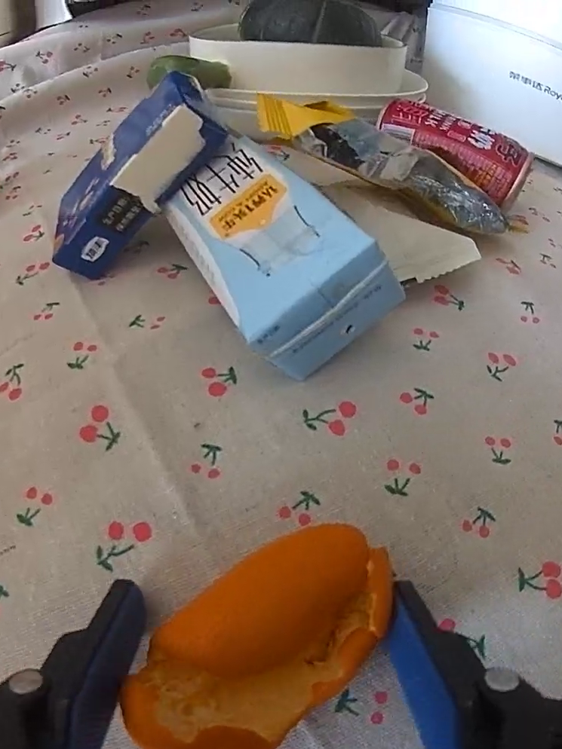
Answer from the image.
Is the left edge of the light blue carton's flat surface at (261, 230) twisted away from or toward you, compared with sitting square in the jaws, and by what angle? Away from me by 30 degrees
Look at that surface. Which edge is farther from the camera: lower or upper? The upper edge
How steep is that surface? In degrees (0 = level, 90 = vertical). 33 degrees
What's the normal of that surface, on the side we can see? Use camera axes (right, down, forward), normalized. (-0.45, -0.34, -0.82)
